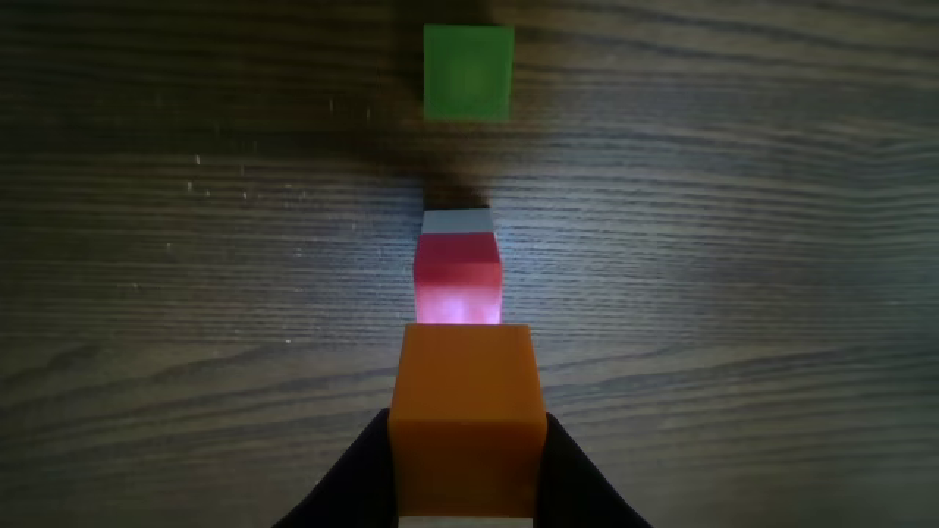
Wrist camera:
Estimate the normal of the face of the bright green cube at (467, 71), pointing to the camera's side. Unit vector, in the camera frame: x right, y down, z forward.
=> [0.06, 0.37, -0.93]
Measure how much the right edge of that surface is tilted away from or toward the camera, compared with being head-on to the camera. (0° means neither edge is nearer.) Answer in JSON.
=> {"direction": "away", "degrees": 3}
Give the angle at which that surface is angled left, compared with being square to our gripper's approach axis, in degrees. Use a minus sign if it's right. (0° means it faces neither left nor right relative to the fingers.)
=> -6
